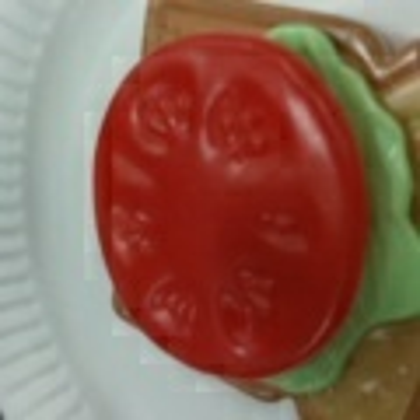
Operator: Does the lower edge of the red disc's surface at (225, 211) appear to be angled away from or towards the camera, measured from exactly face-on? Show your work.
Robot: Normal (right, down, forward): x=-0.59, y=0.19, z=-0.78
Result: Away from the camera
